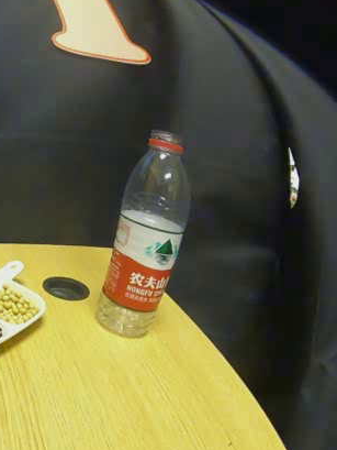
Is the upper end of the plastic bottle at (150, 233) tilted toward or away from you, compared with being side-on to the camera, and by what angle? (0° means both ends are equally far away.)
7° toward
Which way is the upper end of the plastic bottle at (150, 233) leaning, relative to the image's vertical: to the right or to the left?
Right
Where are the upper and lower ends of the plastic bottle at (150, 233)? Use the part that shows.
(164, 131) and (118, 334)
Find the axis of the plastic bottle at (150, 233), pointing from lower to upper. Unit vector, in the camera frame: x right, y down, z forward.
(0.27, -0.96, -0.06)
